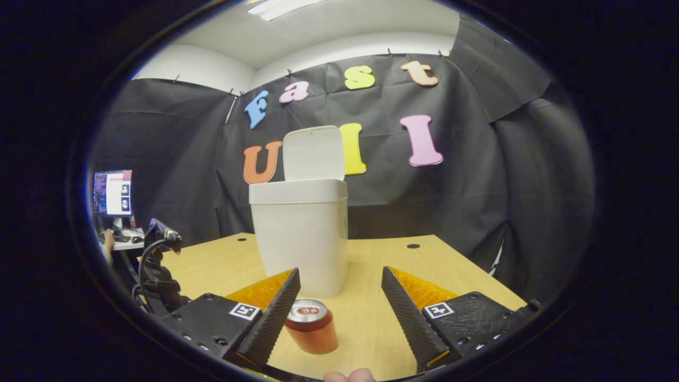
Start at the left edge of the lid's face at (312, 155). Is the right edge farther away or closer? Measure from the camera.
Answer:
Closer.
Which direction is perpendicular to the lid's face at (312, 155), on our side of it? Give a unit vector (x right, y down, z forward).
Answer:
(-0.21, 0.07, -0.97)
